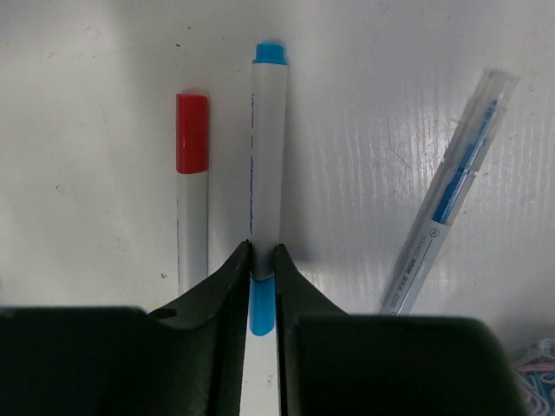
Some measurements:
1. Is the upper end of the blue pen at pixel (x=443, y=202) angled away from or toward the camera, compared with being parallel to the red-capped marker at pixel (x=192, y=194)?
Away.
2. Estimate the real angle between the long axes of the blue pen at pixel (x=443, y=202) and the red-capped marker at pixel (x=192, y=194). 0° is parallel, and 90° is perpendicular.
10 degrees.
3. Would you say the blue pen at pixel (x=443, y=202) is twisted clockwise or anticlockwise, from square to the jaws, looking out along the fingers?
Clockwise.
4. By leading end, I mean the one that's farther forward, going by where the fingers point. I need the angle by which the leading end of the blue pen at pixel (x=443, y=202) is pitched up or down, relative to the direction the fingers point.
61 degrees up.
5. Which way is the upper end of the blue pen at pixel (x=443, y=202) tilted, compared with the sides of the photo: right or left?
Right.
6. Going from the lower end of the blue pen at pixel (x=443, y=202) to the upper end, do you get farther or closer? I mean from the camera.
Closer.
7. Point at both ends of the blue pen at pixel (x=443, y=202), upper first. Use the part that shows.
(x=502, y=71) and (x=390, y=317)
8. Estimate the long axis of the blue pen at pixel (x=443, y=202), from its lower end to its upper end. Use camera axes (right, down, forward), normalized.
x=0.25, y=-0.91, z=-0.35
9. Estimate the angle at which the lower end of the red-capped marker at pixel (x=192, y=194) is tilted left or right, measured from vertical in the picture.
0 degrees.
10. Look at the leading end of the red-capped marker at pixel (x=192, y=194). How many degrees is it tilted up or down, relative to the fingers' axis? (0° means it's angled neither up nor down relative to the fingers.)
66 degrees up.
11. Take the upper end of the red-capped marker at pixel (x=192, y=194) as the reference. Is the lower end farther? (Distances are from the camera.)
Yes.
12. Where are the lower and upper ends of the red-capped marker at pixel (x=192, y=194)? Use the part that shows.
(x=193, y=293) and (x=192, y=94)
